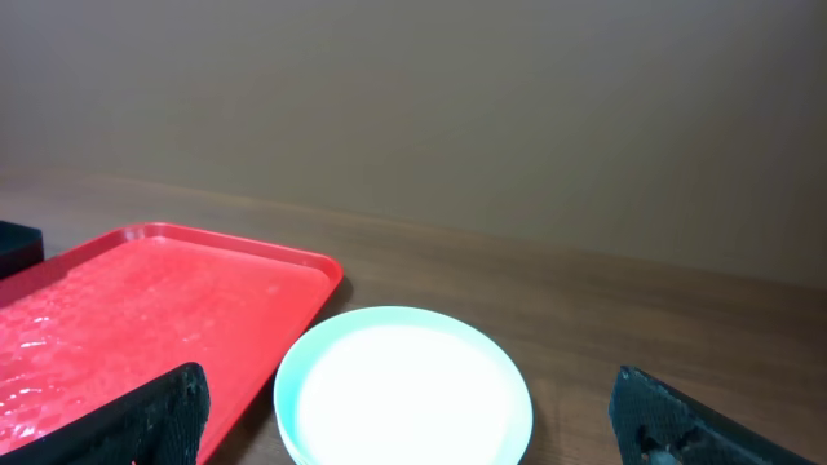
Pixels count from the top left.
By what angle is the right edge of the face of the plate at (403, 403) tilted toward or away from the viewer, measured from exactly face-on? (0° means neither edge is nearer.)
away by 7 degrees
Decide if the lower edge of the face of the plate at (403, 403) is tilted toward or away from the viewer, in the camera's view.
toward
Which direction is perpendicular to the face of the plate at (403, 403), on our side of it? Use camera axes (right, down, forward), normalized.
[0.11, -0.88, -0.47]
